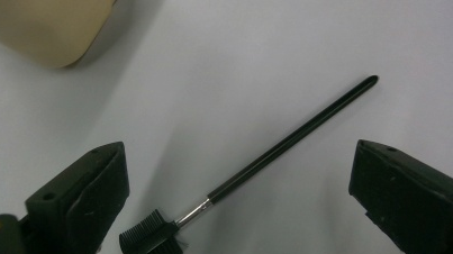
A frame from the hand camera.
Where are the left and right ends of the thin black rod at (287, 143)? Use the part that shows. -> (210, 200) and (377, 76)
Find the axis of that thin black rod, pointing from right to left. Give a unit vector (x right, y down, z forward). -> [-0.81, 0.58, -0.13]
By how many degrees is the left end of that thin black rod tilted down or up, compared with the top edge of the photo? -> Down by 36°
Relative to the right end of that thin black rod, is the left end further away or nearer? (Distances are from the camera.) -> Nearer
